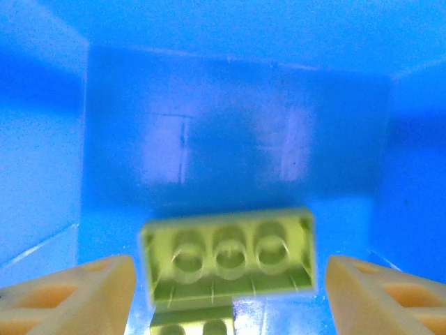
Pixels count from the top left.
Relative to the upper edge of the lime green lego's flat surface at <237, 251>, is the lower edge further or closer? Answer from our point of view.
further

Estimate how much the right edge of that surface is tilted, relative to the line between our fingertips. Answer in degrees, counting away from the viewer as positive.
4

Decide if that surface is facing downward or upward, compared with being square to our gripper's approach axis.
upward

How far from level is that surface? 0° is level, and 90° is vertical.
2°

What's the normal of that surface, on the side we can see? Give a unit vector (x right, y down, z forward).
(0.04, 0.14, -0.99)

